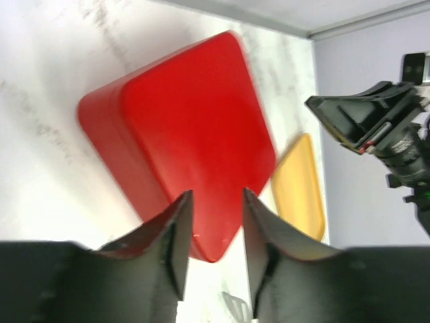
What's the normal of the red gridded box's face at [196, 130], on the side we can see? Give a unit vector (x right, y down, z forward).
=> [0.78, 0.00, -0.63]
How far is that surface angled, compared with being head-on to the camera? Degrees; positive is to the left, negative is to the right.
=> -47
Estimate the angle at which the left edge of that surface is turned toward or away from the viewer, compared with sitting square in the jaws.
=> toward by 52 degrees
